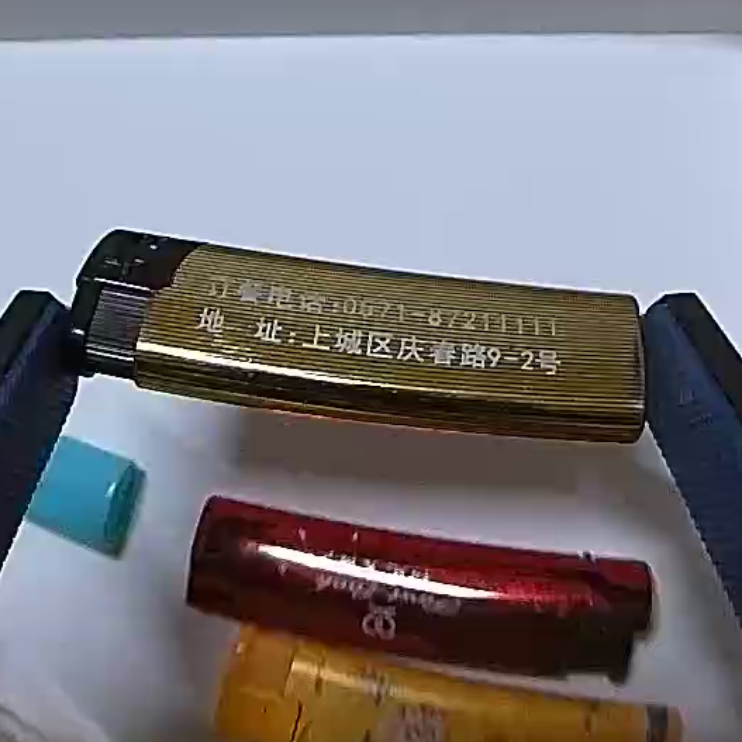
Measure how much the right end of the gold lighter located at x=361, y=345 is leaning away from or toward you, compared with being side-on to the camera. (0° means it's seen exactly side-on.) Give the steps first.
Ends: right x=651, y=376; left x=73, y=293
Axis, left to right (right, down, forward): [0.99, 0.14, -0.01]
Result: toward me by 1°

